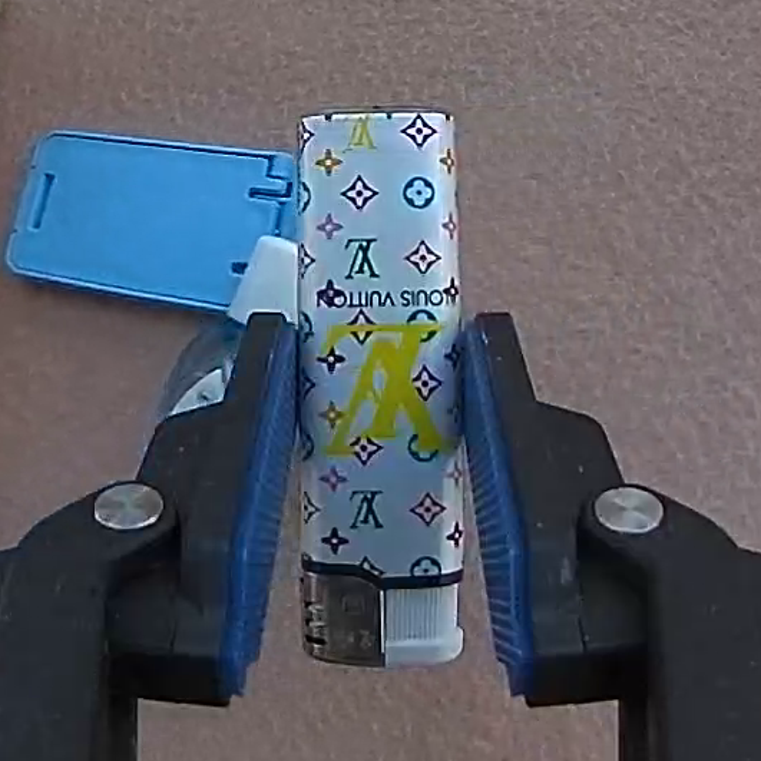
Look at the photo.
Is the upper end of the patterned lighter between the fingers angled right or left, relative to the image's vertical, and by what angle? left by 1°
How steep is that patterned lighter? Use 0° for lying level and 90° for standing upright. 6°
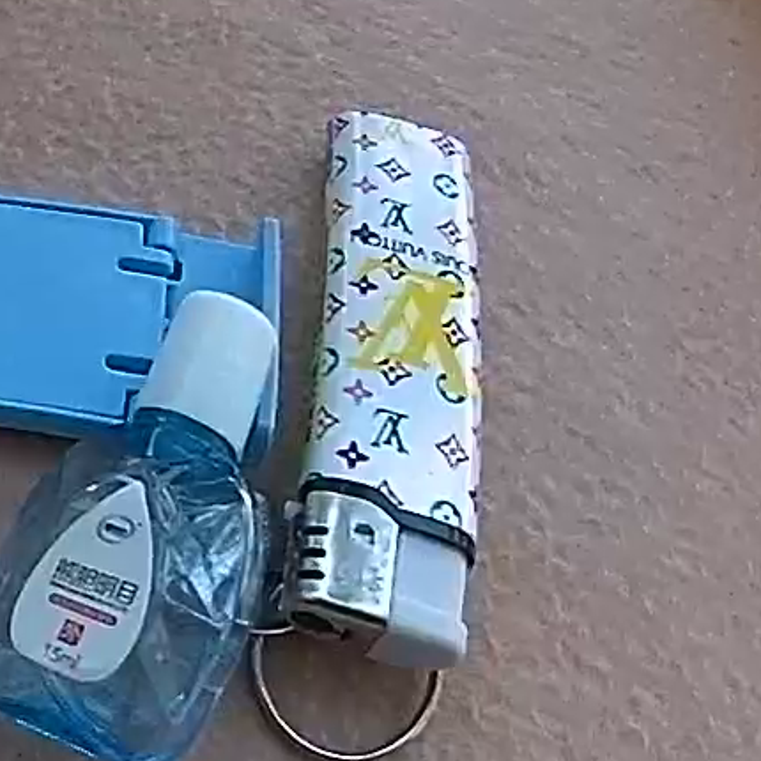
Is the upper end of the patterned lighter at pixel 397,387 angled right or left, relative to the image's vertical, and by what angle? right by 4°
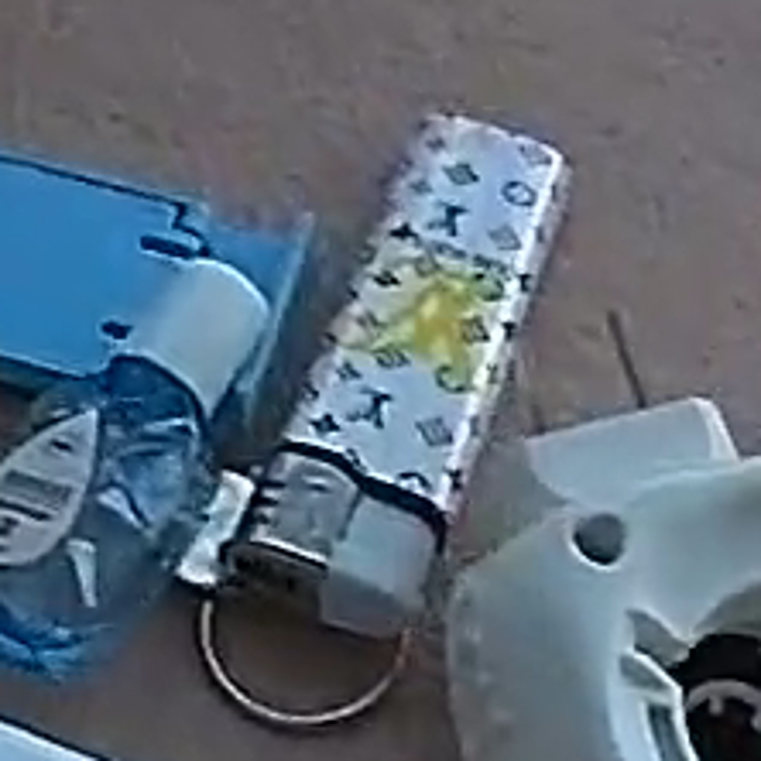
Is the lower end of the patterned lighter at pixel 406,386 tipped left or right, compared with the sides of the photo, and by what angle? left by 22°
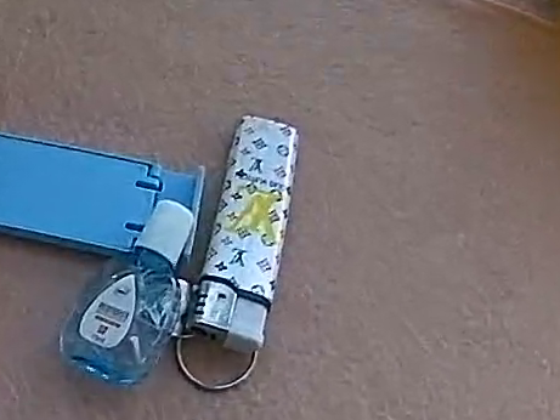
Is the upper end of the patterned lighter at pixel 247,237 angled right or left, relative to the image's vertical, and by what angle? right by 13°
